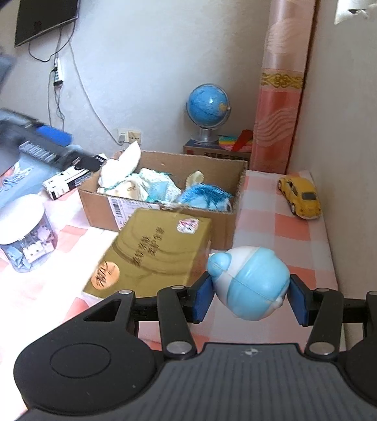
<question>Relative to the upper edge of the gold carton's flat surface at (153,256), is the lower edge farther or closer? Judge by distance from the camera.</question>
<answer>Closer.</answer>
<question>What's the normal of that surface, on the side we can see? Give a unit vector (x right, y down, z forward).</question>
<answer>x=-0.04, y=-0.80, z=-0.59</answer>
